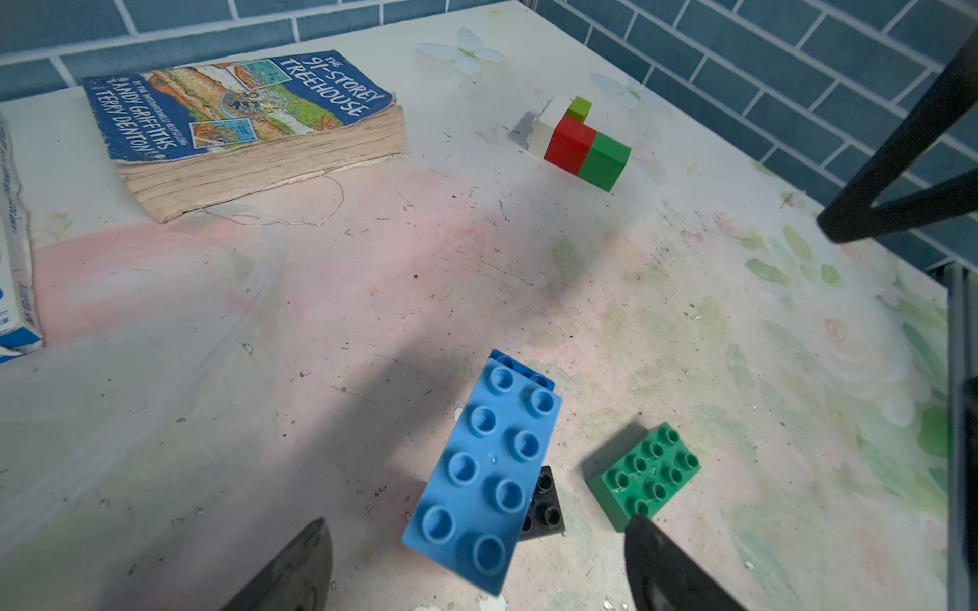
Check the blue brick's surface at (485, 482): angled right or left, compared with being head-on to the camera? right
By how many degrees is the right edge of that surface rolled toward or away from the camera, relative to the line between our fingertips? 8° away
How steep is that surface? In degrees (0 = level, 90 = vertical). 4°
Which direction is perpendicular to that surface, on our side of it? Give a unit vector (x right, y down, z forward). x=0.17, y=-0.55, z=-0.82
